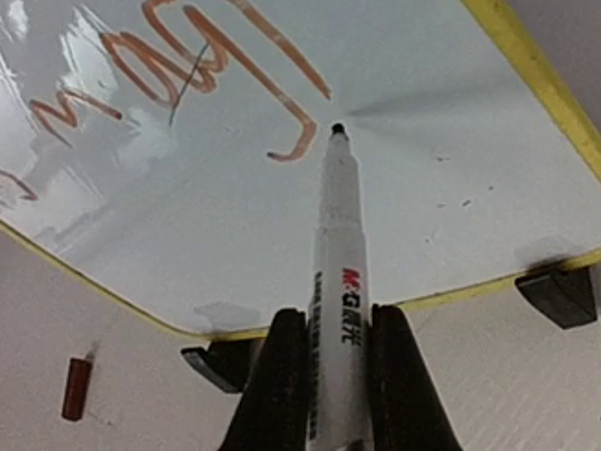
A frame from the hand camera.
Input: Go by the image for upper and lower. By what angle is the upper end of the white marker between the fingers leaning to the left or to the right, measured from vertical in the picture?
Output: 1° right
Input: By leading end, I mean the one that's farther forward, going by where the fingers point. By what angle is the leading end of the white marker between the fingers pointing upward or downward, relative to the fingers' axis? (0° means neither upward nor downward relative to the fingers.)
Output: 5° down
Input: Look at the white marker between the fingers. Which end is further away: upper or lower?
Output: upper
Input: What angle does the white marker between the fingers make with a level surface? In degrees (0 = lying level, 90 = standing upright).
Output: 25°
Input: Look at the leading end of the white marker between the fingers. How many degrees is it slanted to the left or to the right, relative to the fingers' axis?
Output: 0°
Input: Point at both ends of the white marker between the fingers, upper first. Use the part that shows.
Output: (340, 124) and (337, 450)
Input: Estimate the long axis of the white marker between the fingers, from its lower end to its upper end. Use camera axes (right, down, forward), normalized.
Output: x=0.06, y=-0.65, z=0.76
